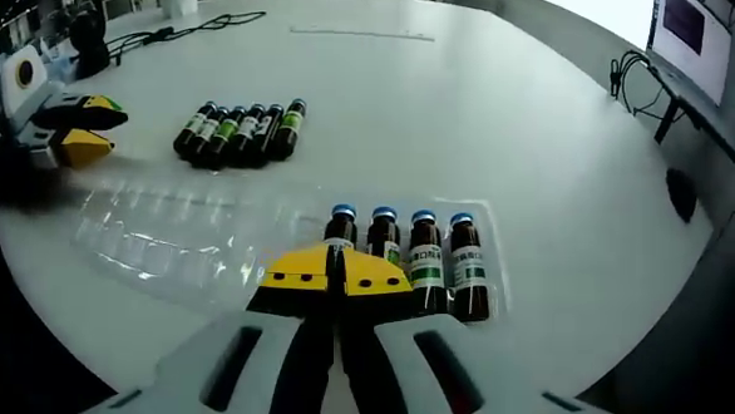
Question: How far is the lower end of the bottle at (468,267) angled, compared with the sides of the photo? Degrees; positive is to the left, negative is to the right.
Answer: -7

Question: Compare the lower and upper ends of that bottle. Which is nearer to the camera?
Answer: Lower

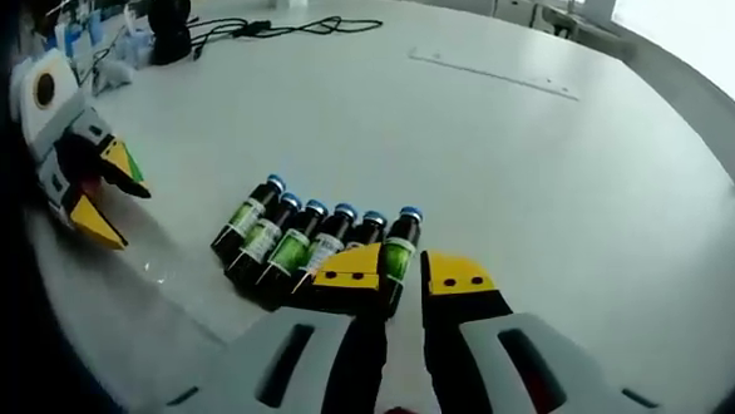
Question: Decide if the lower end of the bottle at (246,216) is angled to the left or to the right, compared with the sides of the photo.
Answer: Left

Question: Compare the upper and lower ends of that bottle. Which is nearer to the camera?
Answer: Lower

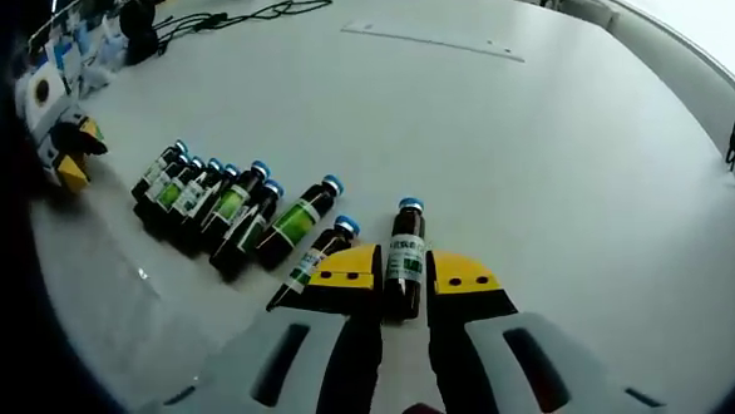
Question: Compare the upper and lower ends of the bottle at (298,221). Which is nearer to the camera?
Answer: Lower

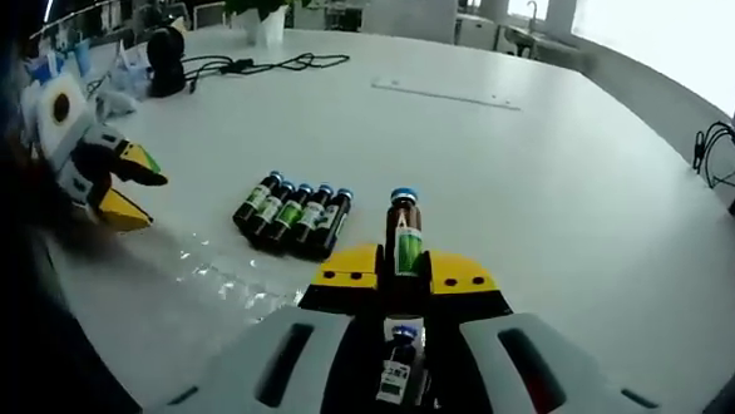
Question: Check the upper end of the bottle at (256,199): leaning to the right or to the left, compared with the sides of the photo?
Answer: Right

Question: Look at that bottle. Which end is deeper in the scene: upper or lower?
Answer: Upper

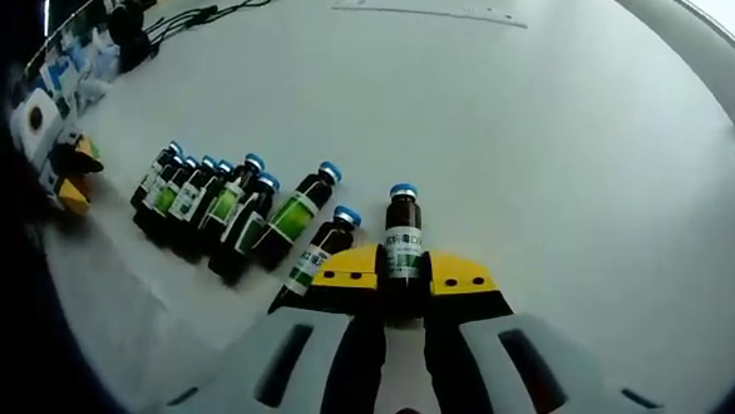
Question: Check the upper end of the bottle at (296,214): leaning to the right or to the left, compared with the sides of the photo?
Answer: Right

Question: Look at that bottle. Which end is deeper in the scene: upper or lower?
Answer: Upper

